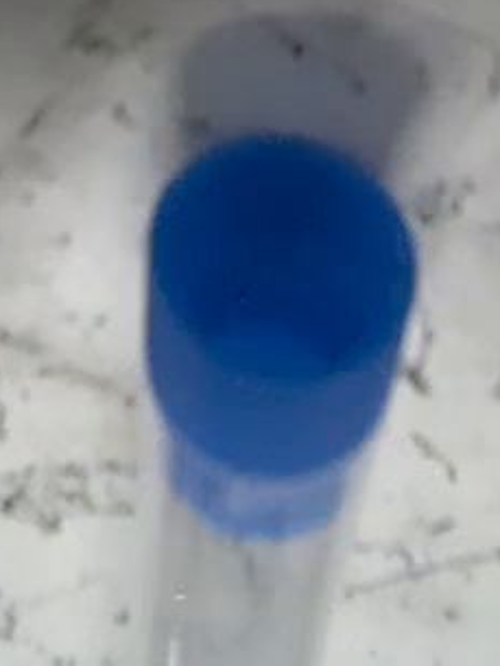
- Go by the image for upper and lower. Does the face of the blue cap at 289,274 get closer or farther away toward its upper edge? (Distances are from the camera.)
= farther away
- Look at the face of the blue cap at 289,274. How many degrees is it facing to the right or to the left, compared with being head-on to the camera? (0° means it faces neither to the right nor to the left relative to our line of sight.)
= right by 5 deg
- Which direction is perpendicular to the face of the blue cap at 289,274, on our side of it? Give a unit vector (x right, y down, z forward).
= (0.07, -0.38, -0.92)
